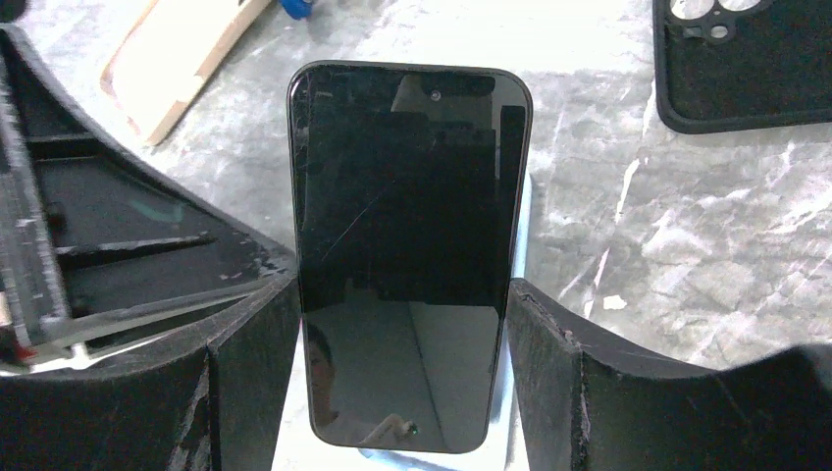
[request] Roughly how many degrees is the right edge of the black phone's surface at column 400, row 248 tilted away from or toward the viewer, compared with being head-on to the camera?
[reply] Toward by 4 deg.
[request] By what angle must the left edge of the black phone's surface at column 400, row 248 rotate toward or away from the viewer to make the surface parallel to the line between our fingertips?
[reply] 0 deg.
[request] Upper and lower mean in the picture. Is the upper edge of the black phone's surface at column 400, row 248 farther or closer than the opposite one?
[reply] Closer.
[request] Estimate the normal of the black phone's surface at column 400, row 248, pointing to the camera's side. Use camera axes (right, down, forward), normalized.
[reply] (-0.03, 0.36, -0.93)
